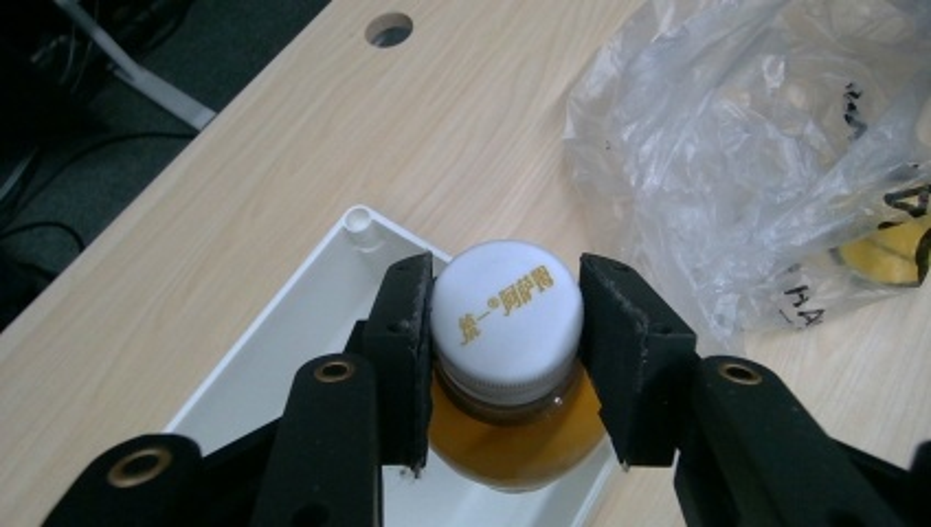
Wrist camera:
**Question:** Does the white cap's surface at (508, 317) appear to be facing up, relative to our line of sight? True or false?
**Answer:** true

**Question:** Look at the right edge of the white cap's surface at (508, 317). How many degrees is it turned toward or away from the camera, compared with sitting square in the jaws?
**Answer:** toward by 3 deg

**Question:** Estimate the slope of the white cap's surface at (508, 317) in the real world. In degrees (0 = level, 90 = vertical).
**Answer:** 7 deg

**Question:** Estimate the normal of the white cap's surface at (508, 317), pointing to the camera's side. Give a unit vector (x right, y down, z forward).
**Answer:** (-0.06, -0.49, -0.87)

